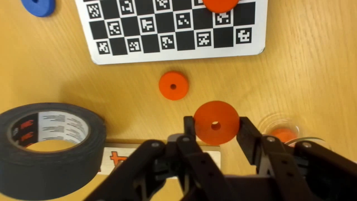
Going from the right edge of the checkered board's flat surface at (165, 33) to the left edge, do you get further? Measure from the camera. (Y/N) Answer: Y
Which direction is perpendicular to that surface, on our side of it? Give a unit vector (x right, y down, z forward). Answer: (-0.22, 0.40, -0.89)
